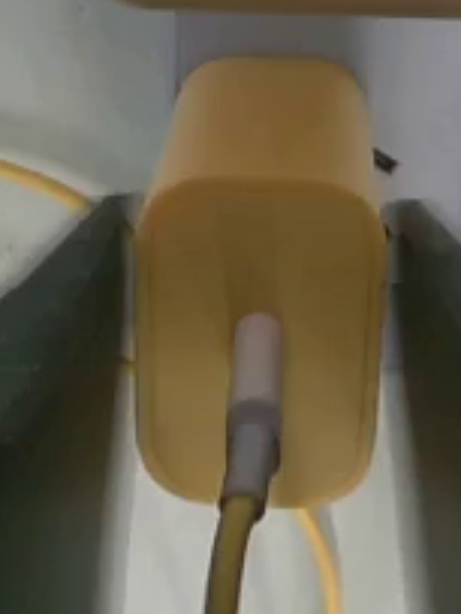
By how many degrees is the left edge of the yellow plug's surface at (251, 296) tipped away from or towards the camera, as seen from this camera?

6° away from the camera

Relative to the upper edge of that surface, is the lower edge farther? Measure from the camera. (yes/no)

yes

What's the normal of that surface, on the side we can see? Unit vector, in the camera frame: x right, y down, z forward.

[-0.11, 0.41, -0.90]

